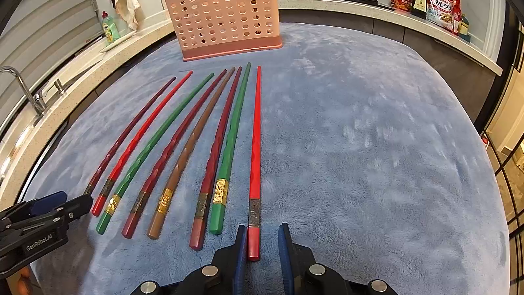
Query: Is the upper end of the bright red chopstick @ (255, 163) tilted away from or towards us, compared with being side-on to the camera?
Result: Away
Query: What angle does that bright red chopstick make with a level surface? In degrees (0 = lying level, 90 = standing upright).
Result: 0°
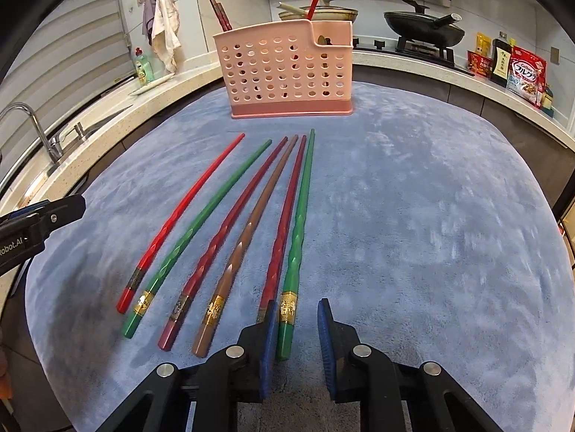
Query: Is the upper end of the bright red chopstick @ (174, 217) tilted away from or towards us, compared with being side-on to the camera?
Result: Away
